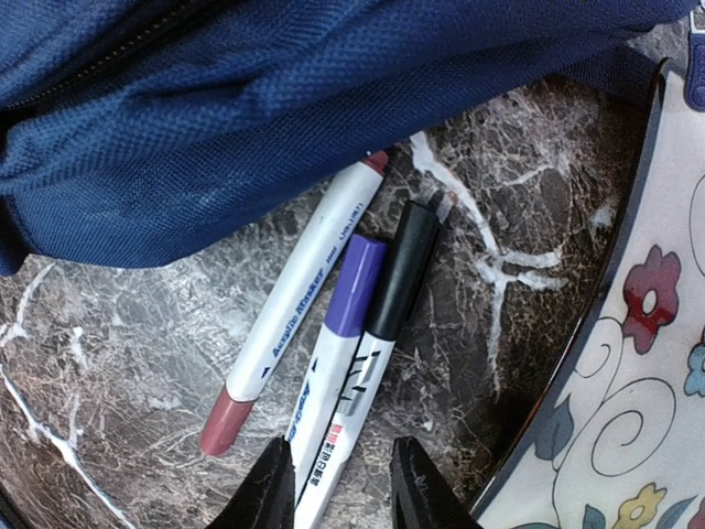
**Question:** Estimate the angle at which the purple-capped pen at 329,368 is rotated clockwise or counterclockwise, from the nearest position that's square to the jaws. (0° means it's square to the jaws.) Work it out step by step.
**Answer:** Ends: upper 371,239; lower 285,496
Axis, lower to upper (right, down, forward): (0.30, -0.94, -0.14)
Fingers: (-0.02, -0.43, 0.90)
Result: clockwise by 18 degrees

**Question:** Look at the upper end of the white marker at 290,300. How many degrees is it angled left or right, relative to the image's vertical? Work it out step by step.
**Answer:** Ends: upper 377,148; lower 207,454
Result: right by 29 degrees

